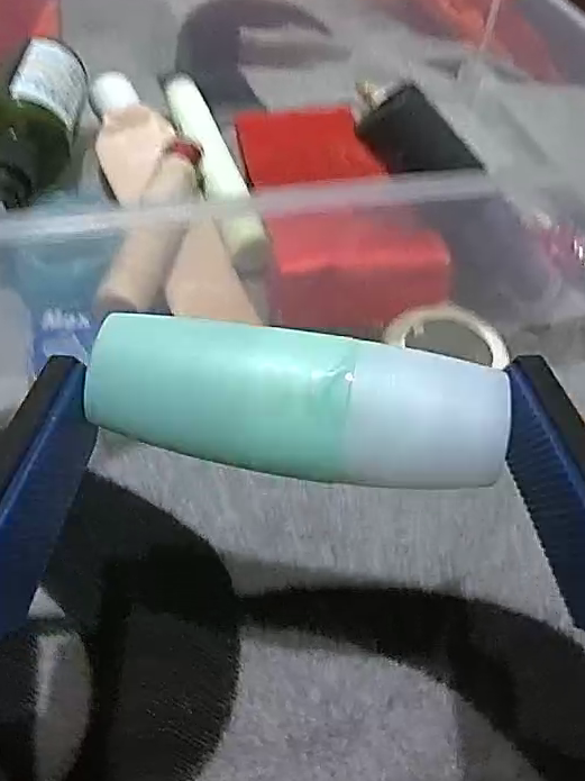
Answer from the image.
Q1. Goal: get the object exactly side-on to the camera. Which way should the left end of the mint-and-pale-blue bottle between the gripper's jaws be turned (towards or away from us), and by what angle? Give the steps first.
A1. Ends: left column 88, row 365; right column 509, row 435
Axis, right to left (right, down, forward): x=-0.99, y=-0.17, z=0.03
Result: turn it towards us by 1°

